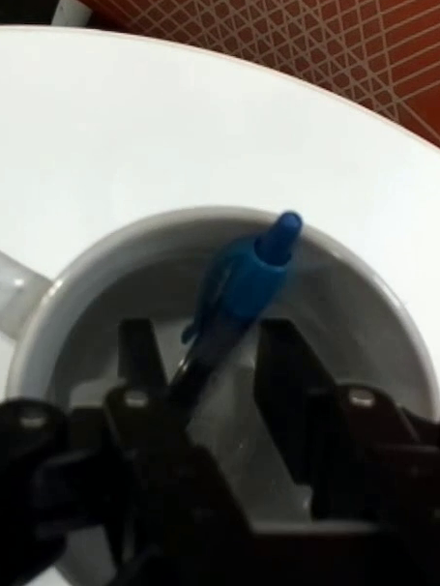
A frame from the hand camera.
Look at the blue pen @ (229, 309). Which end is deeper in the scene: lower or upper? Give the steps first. Ends: upper (288, 209); lower (172, 407)
Axis, lower to upper (right, down, forward): [0.34, -0.63, -0.70]
Result: the lower end
